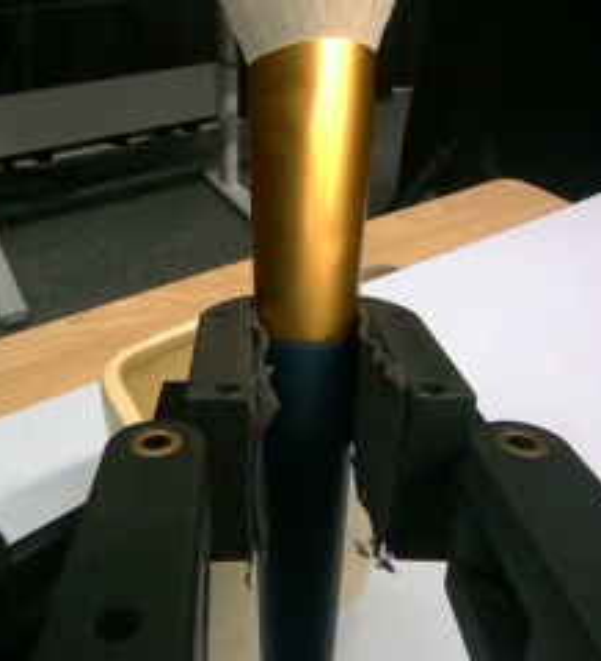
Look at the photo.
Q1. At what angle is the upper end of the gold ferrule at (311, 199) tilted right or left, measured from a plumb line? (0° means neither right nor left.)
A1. 4 degrees left

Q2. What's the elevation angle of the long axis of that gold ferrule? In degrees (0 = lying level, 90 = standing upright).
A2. 67 degrees

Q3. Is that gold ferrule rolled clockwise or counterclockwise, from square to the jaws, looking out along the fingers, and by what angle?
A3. 0 degrees

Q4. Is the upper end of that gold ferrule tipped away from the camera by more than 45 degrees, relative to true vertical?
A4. No

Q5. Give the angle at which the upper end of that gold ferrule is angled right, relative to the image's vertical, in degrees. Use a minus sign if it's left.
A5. 1

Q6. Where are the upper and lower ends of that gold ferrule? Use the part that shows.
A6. (314, 39) and (308, 343)

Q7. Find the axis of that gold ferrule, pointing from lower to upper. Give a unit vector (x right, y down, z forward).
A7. [0.02, -0.96, -0.28]

